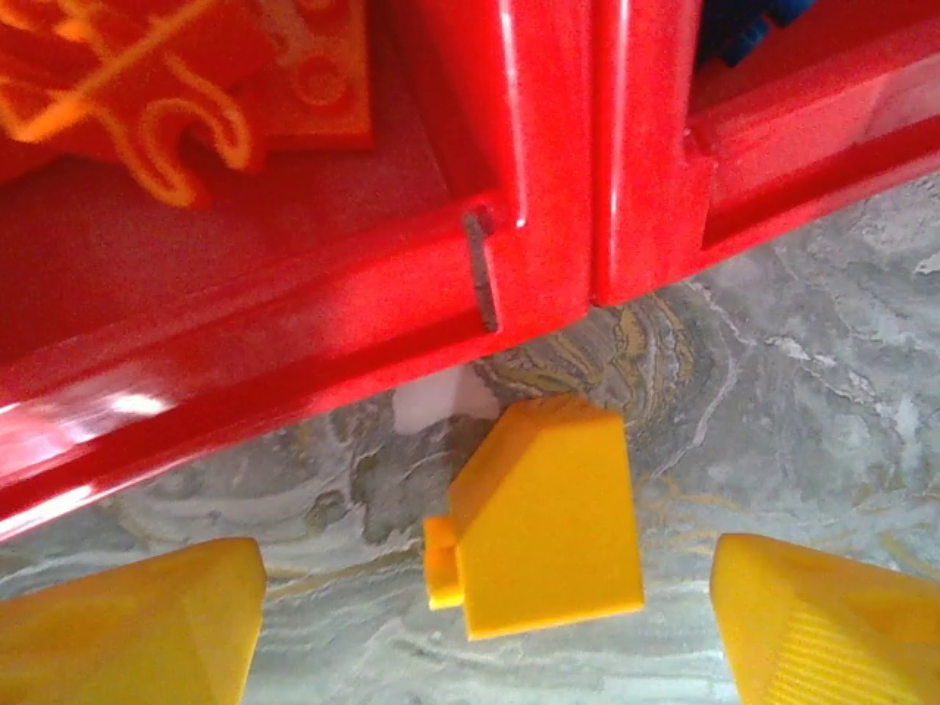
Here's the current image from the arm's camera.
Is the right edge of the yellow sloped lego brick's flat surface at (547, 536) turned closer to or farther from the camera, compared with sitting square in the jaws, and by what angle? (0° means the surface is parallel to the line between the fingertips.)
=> 4° farther from the camera
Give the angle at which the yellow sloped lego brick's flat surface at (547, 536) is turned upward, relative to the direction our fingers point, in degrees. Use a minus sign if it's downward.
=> 23
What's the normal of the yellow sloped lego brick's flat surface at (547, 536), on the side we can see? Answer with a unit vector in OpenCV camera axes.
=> [0.04, 0.04, -1.00]
